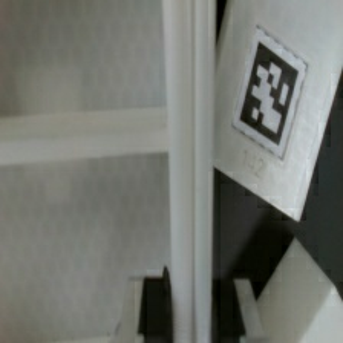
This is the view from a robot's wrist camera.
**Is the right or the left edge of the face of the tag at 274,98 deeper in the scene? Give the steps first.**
Normal (right, down, forward): [0.07, 0.24, -0.97]
Result: The right edge.

